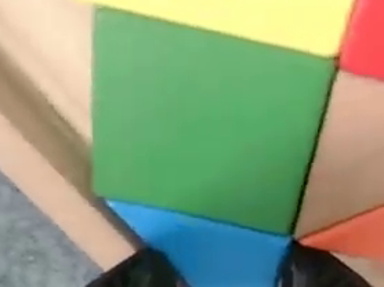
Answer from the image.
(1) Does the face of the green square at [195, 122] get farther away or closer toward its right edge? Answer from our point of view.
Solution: Closer
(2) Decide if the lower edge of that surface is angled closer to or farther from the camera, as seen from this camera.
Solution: Farther
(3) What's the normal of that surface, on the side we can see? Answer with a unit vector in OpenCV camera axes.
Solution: x=-0.21, y=0.59, z=-0.78
